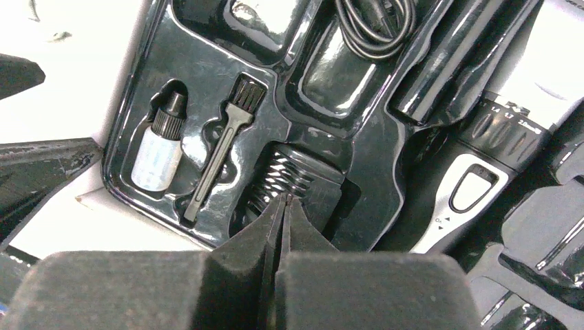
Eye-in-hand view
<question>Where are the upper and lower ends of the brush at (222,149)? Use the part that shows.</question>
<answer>(254,81) and (188,220)</answer>
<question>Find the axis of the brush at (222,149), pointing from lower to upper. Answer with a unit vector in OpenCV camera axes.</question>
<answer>x=0.47, y=-0.83, z=-0.31</answer>
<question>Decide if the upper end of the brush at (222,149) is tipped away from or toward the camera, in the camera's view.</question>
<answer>toward</answer>
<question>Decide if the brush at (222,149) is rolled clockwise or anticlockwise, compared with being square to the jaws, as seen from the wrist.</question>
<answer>clockwise</answer>
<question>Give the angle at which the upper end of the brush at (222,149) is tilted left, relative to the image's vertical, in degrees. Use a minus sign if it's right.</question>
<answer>-26</answer>
